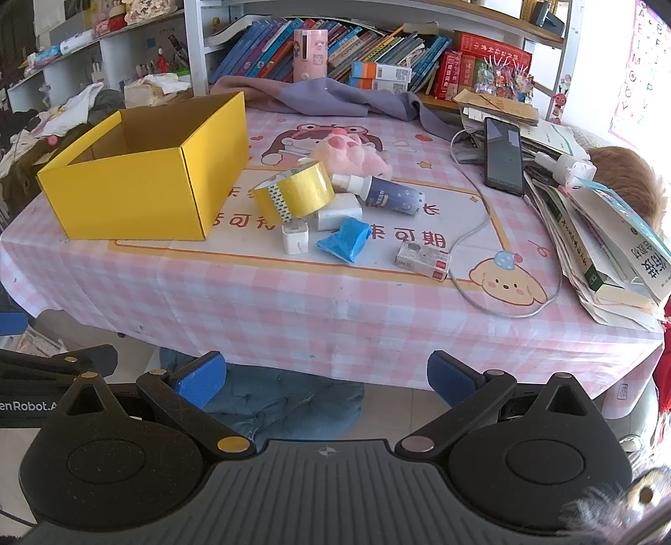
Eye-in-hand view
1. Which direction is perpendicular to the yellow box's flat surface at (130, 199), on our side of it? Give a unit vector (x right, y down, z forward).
x=-0.05, y=0.72, z=-0.69
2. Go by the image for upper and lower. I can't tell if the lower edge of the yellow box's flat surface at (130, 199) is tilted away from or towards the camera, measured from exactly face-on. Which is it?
Away from the camera
